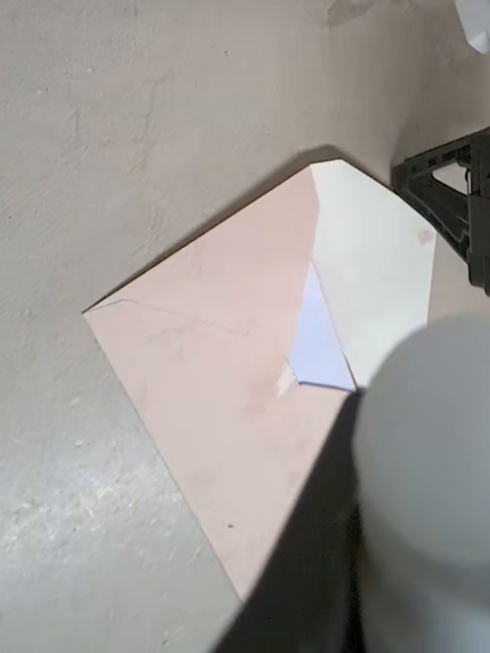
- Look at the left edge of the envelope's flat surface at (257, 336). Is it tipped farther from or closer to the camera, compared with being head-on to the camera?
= closer to the camera
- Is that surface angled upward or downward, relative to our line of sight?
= downward
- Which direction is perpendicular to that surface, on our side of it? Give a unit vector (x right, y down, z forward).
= (0.46, 0.23, -0.86)
